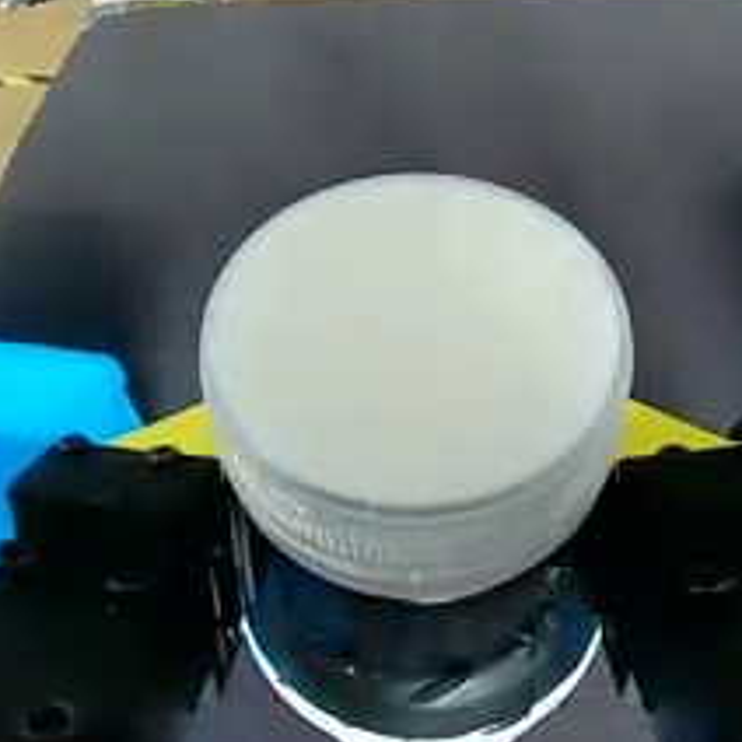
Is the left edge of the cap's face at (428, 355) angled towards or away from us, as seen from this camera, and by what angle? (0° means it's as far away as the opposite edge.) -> 1 degree away from us
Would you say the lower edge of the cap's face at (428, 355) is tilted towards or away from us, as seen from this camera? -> towards us
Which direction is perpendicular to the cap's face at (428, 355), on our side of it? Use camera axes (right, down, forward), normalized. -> x=-0.08, y=-0.41, z=-0.91
